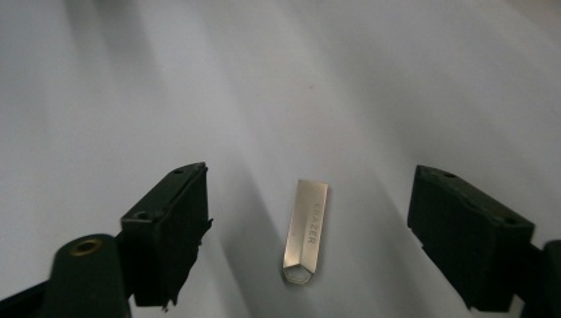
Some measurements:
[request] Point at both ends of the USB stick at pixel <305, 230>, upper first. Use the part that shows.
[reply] <313, 180> and <297, 284>
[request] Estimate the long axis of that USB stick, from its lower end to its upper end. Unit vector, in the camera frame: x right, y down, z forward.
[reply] [0.19, -0.90, 0.39]
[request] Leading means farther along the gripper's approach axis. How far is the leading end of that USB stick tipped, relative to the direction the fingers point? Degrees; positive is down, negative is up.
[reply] -49
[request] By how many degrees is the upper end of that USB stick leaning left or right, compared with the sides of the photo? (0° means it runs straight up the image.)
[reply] Right by 9°.
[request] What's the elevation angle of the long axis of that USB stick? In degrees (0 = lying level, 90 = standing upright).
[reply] 0°.
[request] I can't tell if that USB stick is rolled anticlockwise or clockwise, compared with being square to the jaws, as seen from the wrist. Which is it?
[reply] Clockwise.
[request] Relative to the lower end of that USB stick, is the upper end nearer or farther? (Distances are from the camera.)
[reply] Farther.
